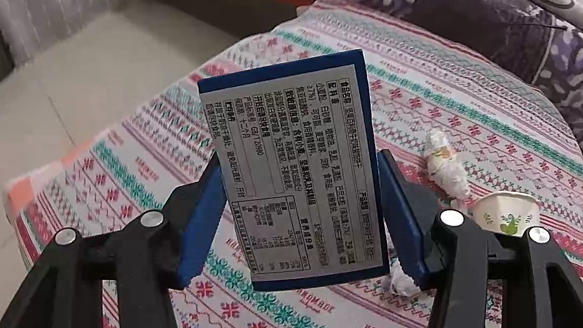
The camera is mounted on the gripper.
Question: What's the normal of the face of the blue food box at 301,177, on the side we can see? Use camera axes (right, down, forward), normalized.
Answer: (-0.09, 0.35, -0.93)

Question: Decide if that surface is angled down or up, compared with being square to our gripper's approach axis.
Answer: up

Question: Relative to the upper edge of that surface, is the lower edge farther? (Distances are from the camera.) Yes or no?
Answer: yes

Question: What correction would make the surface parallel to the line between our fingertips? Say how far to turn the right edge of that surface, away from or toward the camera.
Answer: turn it away from the camera by 4 degrees

